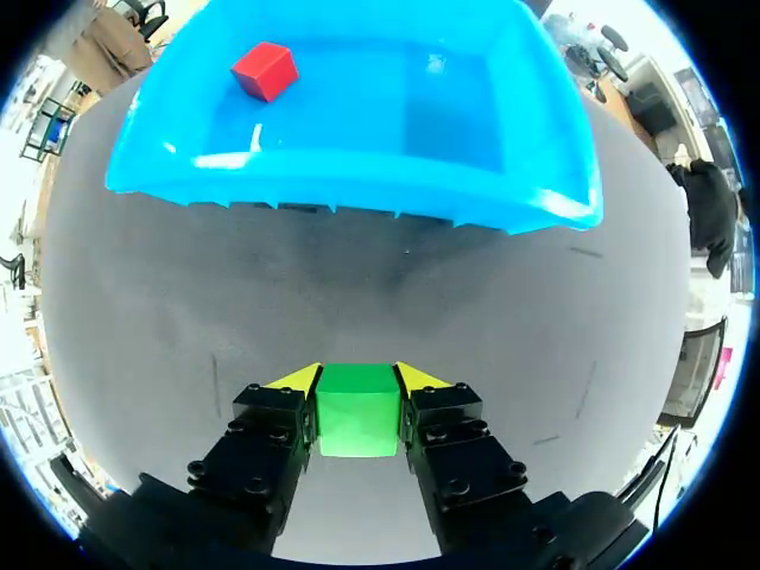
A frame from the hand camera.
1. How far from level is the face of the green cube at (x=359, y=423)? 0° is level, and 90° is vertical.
3°
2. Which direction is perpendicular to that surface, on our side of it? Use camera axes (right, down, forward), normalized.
(0.09, 0.02, -1.00)
